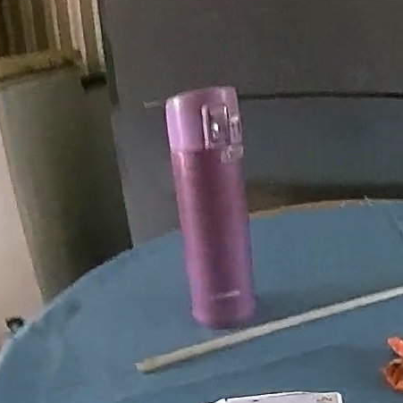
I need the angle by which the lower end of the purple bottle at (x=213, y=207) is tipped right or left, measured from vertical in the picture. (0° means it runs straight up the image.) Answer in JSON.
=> {"direction": "right", "degrees": 7}
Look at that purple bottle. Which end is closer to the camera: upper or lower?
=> the upper end
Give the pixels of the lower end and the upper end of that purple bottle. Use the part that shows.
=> (x=229, y=327) and (x=197, y=89)
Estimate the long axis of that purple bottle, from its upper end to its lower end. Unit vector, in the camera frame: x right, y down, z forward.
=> (0.14, 0.94, 0.32)
